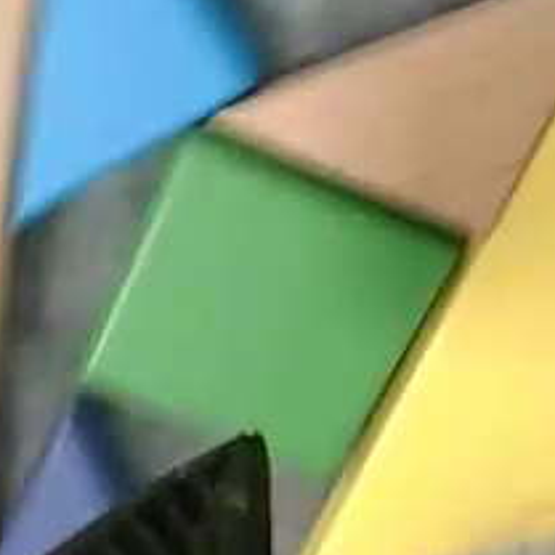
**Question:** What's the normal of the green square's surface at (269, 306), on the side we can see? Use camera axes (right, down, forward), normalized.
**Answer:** (-0.09, 0.40, -0.91)

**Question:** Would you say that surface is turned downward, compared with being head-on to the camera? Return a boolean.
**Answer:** True

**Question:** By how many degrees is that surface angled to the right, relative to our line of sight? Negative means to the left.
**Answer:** -6

